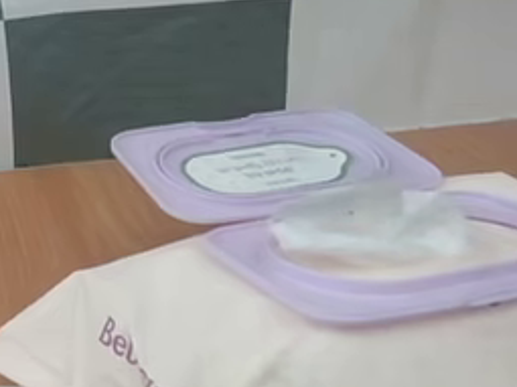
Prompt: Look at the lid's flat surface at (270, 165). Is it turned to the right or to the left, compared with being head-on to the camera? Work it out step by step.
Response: Normal (right, down, forward): x=0.17, y=-0.84, z=-0.51
Result: To the right

